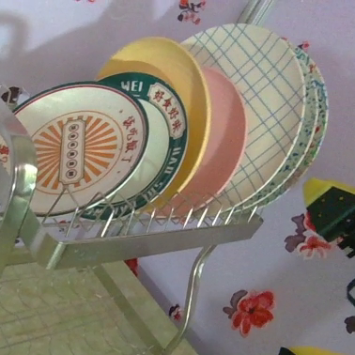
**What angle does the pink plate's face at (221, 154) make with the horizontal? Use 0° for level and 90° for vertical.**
81 degrees

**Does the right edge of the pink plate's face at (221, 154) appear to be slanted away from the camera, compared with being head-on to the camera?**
No

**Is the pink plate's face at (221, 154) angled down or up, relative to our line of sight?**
Up

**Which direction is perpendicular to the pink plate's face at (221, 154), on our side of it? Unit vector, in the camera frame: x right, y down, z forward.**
[-0.58, -0.24, -0.78]

